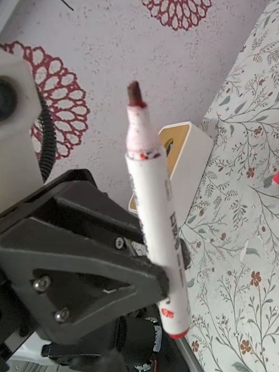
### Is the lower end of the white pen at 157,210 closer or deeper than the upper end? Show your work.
Ends: lower 186,336; upper 128,81
Axis, upper to lower (right, down, forward): (0.21, 0.87, 0.45)
Result: Deeper

